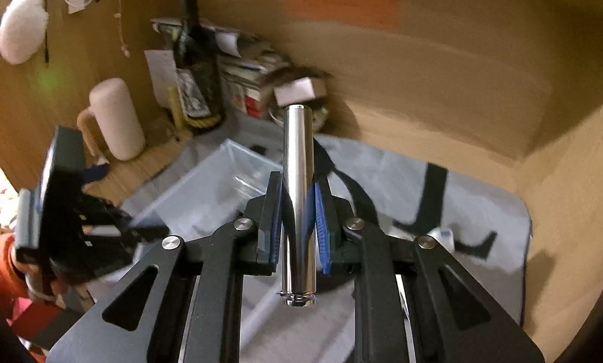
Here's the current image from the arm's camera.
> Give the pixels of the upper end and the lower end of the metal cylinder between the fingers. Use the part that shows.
column 296, row 104 and column 301, row 306
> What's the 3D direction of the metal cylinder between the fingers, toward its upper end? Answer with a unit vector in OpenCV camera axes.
[-0.03, -0.98, 0.18]
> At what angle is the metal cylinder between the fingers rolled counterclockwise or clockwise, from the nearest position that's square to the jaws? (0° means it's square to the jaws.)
CCW by 2 degrees
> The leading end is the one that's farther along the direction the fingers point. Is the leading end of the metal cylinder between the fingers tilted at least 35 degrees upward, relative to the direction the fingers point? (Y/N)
Y
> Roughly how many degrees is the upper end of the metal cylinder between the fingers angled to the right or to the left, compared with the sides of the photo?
left by 1 degree
